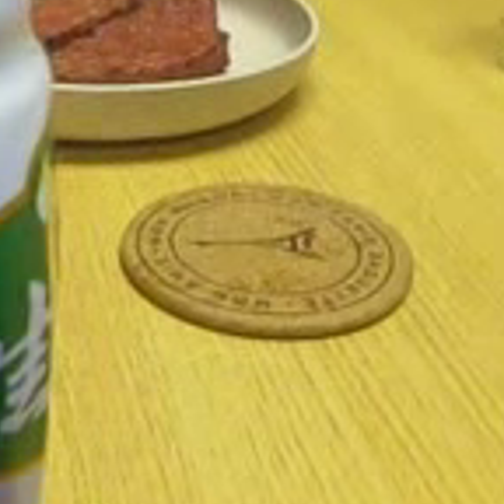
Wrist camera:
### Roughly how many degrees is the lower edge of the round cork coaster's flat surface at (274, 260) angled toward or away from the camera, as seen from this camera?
Toward the camera by 56°

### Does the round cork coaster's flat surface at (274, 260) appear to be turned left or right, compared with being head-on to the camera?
Right

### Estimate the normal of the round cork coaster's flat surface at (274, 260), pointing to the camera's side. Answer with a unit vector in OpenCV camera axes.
(0.09, -0.83, -0.55)

